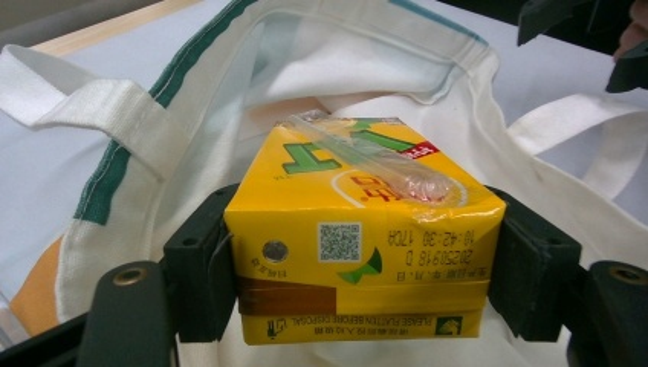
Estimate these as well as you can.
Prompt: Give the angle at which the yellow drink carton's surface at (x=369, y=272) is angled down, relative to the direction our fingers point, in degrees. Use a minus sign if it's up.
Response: 4

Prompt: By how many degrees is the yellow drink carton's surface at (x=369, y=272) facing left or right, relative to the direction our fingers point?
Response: left by 1 degree

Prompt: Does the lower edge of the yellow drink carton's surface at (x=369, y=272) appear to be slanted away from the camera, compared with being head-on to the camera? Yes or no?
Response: yes

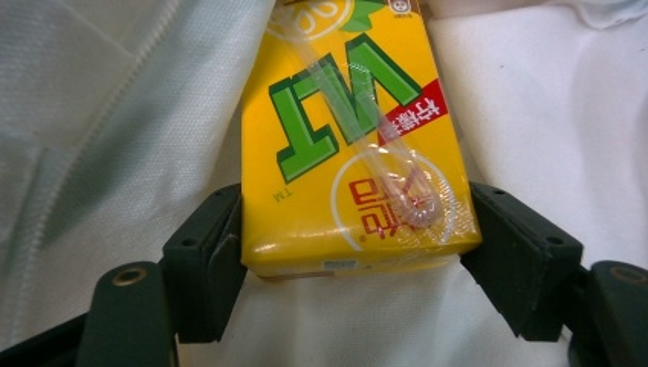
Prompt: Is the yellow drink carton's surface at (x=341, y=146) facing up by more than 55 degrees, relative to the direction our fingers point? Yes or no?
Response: no

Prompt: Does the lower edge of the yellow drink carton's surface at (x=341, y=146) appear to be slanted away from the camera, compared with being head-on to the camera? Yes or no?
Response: no

